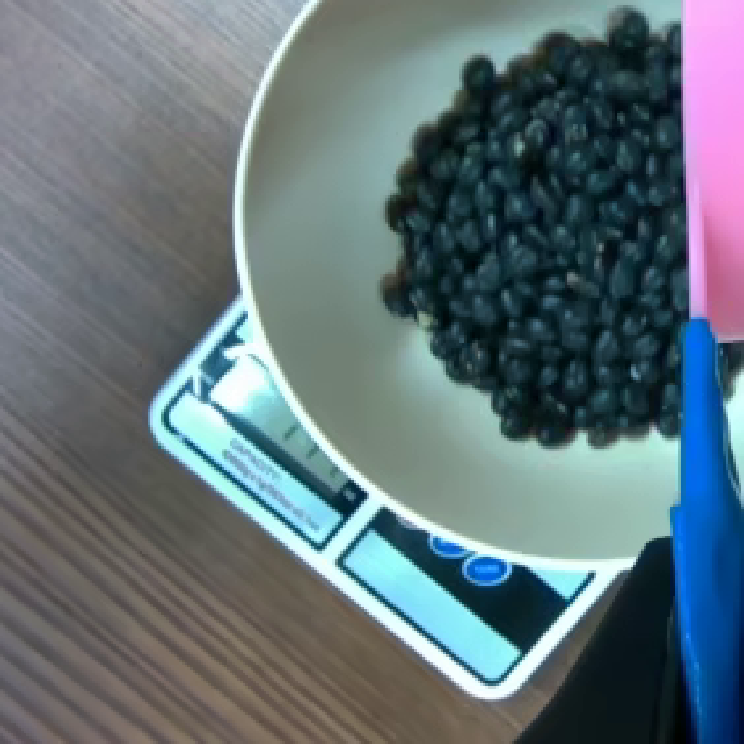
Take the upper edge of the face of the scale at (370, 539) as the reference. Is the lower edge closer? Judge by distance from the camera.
no
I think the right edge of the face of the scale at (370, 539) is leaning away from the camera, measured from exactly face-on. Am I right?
no
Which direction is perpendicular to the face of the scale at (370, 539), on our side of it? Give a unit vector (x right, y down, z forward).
[-0.36, 0.18, -0.91]
